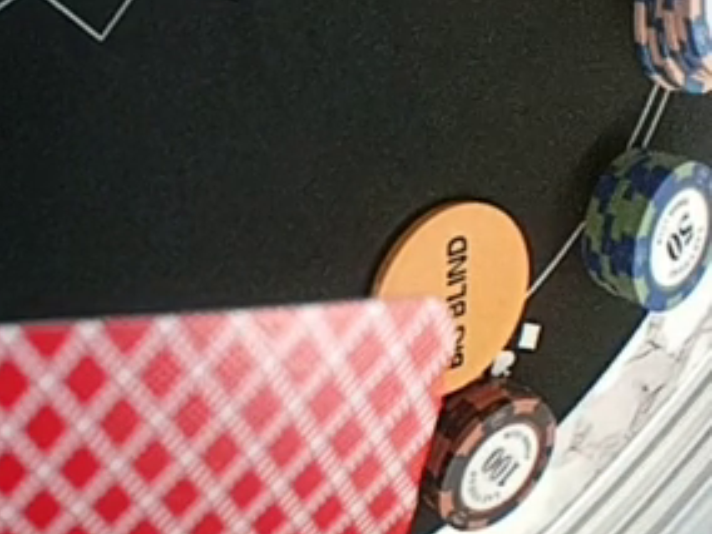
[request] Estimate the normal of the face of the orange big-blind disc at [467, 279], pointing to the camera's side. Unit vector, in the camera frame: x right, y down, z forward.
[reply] [0.54, 0.33, -0.78]
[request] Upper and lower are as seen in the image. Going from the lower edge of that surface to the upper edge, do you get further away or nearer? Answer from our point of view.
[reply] nearer
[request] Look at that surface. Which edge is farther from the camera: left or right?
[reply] right
